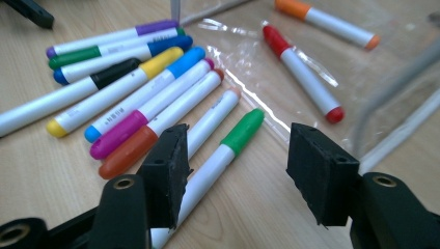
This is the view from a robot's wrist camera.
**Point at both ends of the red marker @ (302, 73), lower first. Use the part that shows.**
(340, 120) and (263, 27)

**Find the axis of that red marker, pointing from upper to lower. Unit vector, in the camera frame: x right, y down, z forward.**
[0.38, 0.79, -0.48]

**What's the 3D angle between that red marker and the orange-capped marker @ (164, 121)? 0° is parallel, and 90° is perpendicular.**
60°

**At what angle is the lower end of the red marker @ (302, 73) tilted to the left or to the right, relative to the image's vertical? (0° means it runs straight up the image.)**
40° right

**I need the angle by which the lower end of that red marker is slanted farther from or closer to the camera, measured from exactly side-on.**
31° closer

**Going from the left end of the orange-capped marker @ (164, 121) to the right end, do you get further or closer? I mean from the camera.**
Further

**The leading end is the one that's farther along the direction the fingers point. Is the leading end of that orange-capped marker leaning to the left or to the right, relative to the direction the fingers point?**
Right

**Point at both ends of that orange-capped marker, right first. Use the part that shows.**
(221, 72) and (101, 176)

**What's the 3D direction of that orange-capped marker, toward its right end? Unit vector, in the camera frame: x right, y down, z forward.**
[0.61, -0.63, 0.48]

